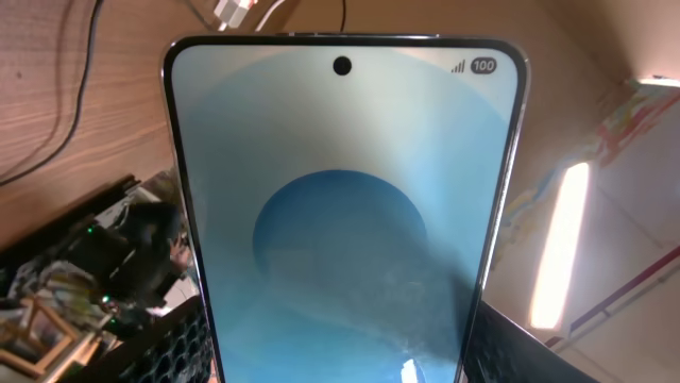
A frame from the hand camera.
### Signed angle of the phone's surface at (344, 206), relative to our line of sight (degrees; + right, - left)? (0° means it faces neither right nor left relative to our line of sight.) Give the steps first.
Normal (right, down, forward): x=-0.01, y=0.38, z=-0.92
Result: 0

